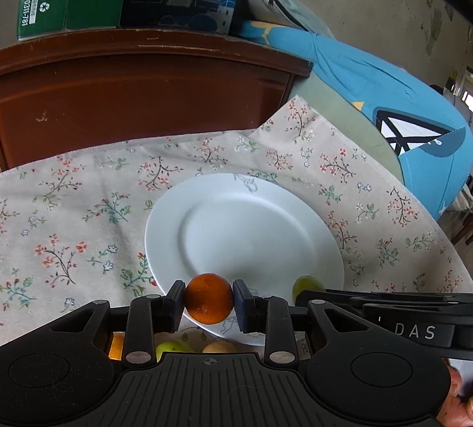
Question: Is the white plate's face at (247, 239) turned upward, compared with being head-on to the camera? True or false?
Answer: True

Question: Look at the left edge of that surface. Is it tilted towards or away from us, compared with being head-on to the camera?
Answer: Towards us

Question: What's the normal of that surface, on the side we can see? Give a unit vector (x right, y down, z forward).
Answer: (0.28, -0.68, -0.68)

